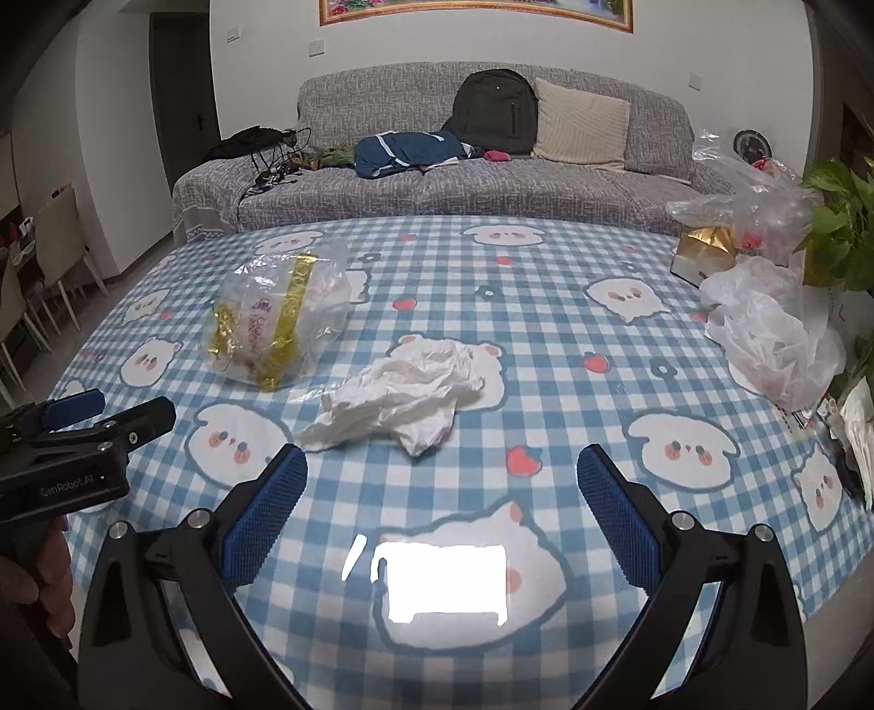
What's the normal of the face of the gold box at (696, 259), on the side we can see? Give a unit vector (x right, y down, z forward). [-0.86, 0.30, -0.42]
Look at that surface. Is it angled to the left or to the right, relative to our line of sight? Left
